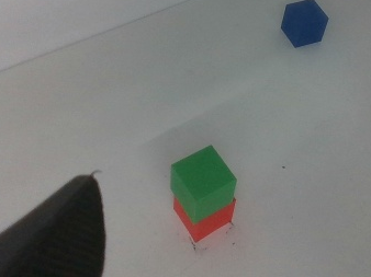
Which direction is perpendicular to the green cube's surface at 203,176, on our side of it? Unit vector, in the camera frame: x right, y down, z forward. [-0.01, -0.53, -0.84]
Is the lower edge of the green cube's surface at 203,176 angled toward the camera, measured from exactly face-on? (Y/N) Y
